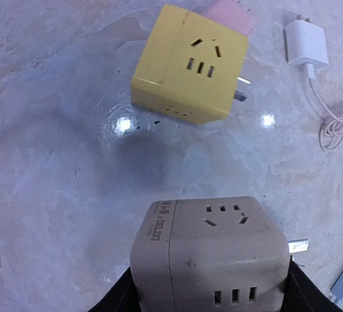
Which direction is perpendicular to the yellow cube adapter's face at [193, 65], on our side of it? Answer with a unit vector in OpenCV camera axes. (0.16, 0.06, -0.98)
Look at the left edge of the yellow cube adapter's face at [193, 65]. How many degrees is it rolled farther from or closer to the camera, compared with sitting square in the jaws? 19 deg closer to the camera
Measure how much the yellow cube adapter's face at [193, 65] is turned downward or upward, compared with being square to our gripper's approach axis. 22 deg upward
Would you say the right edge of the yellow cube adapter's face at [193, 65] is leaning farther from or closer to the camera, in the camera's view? farther from the camera
